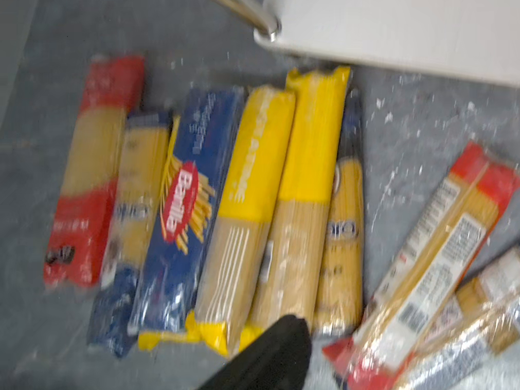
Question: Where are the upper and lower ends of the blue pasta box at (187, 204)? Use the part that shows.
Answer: (218, 82) and (149, 348)

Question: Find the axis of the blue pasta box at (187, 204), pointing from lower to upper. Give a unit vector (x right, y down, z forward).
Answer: (0.16, -0.99, 0.05)

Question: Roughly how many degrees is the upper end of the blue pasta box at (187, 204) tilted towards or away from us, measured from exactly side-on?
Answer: 1° away

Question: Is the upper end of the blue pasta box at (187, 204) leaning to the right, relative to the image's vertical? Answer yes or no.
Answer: yes

